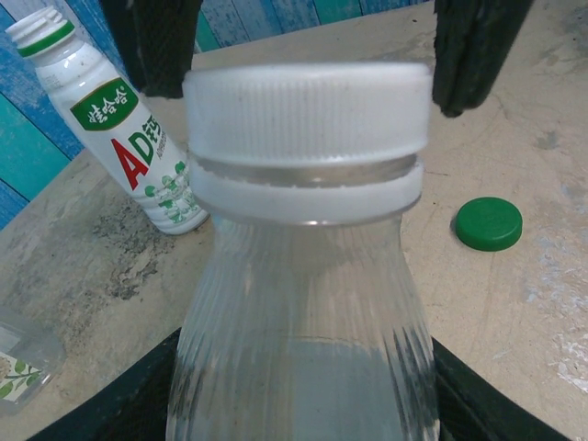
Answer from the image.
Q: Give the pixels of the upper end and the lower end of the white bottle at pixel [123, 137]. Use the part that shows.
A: [27, 16] and [195, 228]
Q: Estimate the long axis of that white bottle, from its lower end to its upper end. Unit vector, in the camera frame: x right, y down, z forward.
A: x=-0.36, y=-0.68, z=-0.63
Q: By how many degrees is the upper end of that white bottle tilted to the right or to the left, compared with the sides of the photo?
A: To the left by 39 degrees
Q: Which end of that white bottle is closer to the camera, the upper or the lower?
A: The upper end
